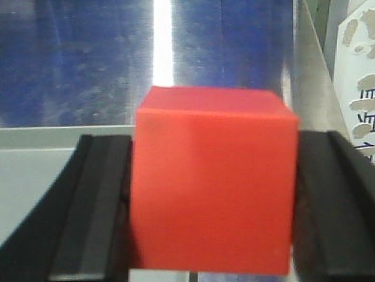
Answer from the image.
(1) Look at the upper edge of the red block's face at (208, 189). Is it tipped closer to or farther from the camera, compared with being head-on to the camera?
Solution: Closer.
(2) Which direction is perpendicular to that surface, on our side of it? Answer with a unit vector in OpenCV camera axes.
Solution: x=0.03, y=0.46, z=-0.89
